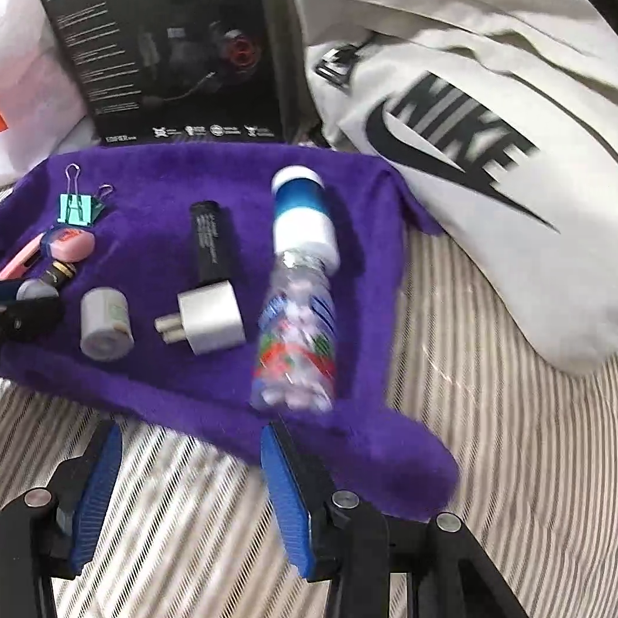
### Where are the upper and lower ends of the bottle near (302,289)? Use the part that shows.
(302,166) and (292,412)

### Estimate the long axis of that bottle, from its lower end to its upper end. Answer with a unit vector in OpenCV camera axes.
(0.03, -0.81, 0.59)

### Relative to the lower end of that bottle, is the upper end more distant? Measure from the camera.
Yes

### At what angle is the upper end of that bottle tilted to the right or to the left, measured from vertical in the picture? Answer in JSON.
{"direction": "right", "degrees": 2}

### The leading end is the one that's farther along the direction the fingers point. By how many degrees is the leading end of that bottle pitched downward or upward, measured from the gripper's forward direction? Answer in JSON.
{"direction": "up", "degrees": 45}

